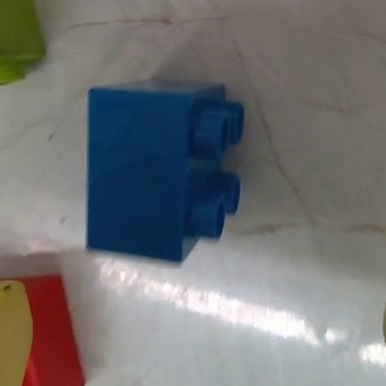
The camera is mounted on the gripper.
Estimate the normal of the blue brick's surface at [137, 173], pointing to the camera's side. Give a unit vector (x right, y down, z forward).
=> [-0.27, 0.27, -0.92]
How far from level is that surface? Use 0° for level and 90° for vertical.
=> 1 degree
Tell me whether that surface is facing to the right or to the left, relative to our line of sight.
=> left
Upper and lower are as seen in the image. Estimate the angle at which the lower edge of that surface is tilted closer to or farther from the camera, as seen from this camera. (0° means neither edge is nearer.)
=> 15 degrees farther
